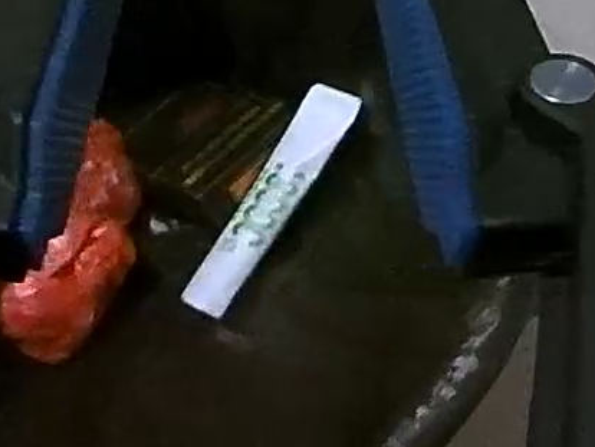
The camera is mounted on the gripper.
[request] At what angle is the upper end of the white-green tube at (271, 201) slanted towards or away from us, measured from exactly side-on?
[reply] 6° away
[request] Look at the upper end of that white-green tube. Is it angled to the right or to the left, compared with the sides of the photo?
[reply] Right
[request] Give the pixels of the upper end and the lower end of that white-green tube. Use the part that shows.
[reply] (343, 88) and (196, 311)
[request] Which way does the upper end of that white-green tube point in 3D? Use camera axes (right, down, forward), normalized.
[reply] x=0.51, y=-0.85, z=0.10
